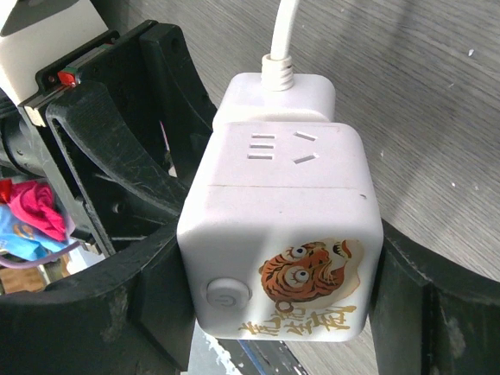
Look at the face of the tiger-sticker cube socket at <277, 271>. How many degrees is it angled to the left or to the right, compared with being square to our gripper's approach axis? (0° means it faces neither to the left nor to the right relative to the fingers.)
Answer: 1° left
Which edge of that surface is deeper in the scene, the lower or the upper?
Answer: Lower
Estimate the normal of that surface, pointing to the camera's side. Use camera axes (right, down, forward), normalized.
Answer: x=-0.11, y=0.56, z=-0.82
